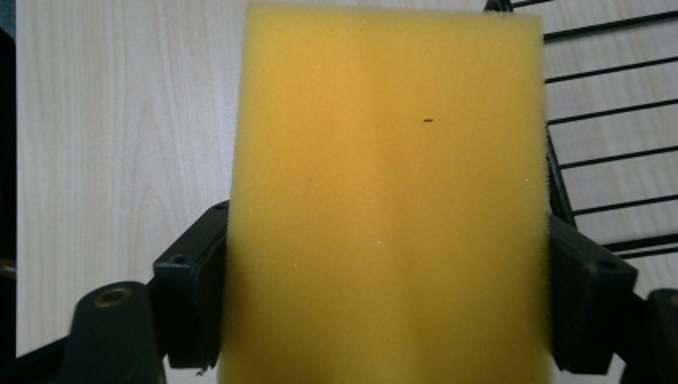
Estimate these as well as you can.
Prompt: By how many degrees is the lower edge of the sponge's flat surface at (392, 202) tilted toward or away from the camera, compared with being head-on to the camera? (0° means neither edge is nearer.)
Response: 1° toward the camera

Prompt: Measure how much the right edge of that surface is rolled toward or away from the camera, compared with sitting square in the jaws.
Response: 0°

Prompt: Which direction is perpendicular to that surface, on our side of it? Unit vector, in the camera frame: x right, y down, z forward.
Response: [0.01, -0.05, -1.00]

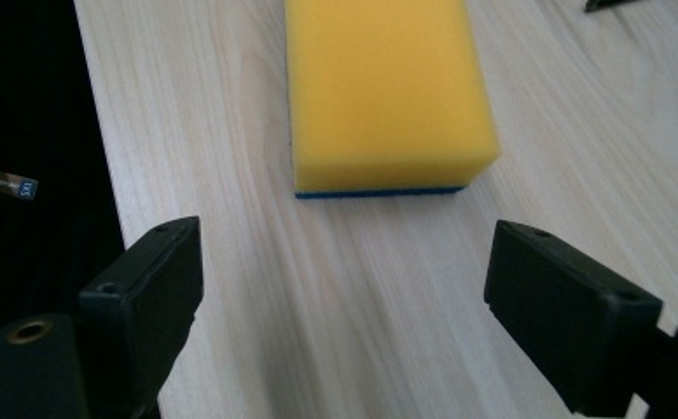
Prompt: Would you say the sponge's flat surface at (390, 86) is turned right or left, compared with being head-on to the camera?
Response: Right

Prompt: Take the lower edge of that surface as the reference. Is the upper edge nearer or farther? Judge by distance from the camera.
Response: Farther

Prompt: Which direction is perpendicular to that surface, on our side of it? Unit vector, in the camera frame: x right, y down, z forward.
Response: [0.13, -0.29, -0.95]

